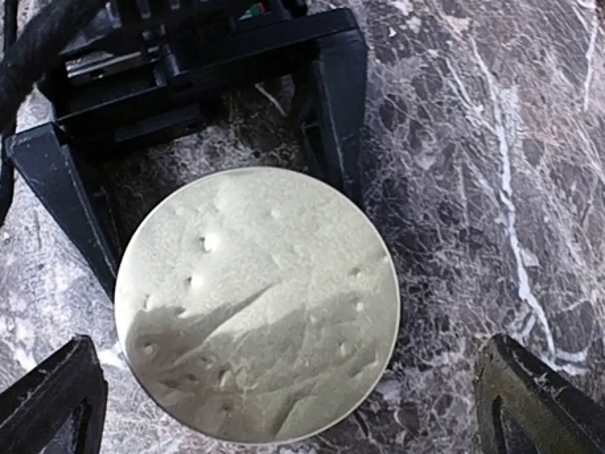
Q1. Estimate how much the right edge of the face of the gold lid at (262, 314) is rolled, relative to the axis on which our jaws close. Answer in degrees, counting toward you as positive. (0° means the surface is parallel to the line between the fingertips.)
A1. -7

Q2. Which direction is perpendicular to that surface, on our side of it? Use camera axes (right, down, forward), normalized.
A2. (0.14, -0.20, -0.97)

